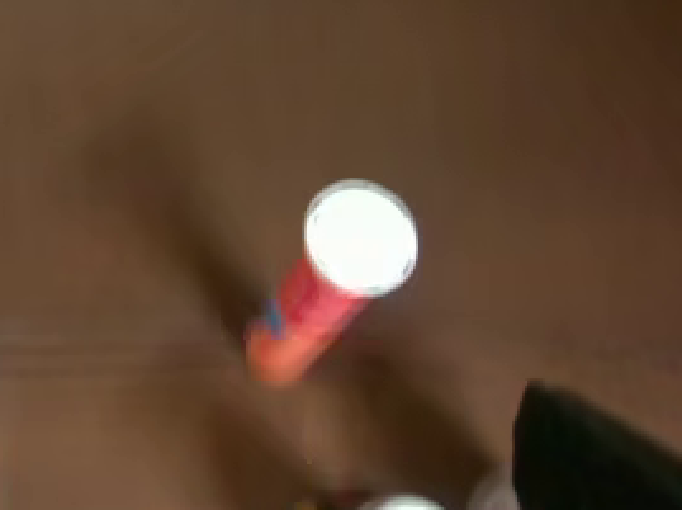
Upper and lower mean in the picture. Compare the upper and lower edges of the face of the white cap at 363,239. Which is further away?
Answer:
the upper edge
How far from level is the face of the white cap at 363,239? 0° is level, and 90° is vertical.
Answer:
6°
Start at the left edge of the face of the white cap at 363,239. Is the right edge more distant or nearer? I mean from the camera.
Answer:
more distant
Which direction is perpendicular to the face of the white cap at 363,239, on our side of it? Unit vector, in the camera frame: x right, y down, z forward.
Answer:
(0.25, -0.29, -0.92)
